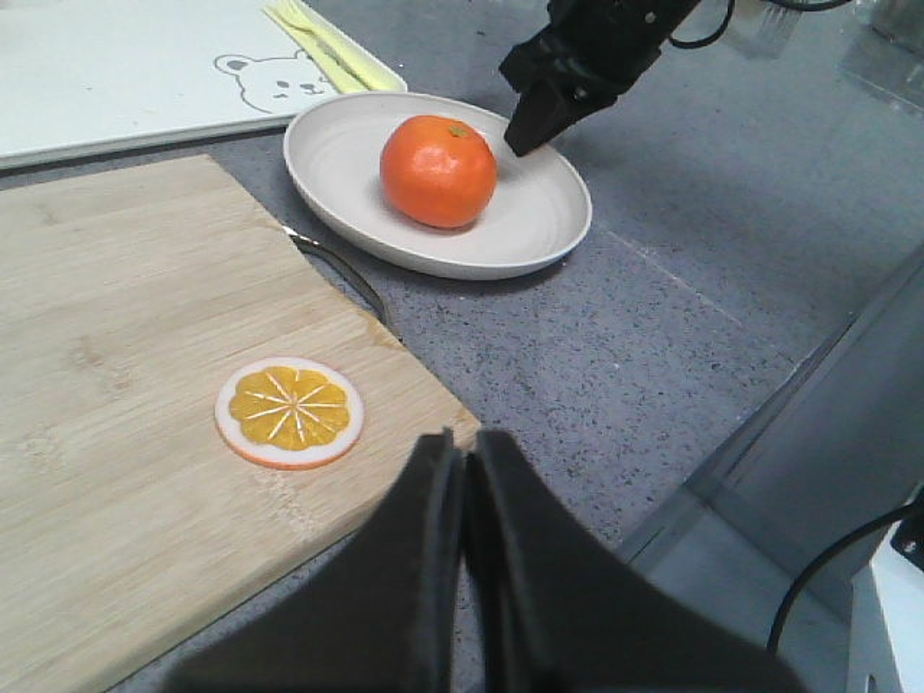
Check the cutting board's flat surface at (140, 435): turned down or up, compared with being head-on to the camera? up
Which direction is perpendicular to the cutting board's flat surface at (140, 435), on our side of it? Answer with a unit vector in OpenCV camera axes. x=0.22, y=-0.68, z=-0.70
